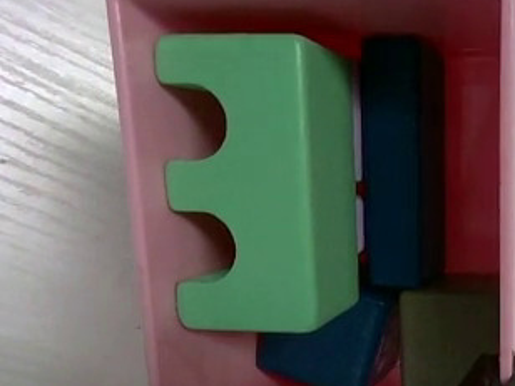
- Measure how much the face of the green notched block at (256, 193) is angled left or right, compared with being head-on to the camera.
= 25° left.
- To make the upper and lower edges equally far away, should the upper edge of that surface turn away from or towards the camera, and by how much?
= Turn it 5° away from the camera.
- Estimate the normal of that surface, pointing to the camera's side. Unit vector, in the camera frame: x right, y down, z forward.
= [-0.42, 0.07, -0.91]
